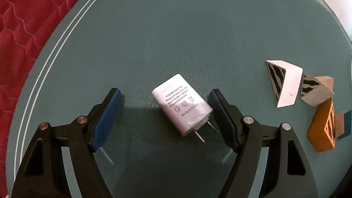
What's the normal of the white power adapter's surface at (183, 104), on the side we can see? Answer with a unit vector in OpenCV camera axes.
(-0.05, -0.30, -0.95)
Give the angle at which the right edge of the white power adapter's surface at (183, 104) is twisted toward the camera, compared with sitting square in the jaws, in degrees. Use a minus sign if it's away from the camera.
8
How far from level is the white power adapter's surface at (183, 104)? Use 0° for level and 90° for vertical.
4 degrees
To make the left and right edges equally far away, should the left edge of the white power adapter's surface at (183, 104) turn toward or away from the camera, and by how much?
0 degrees
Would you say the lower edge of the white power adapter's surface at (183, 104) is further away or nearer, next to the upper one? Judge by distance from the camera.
nearer
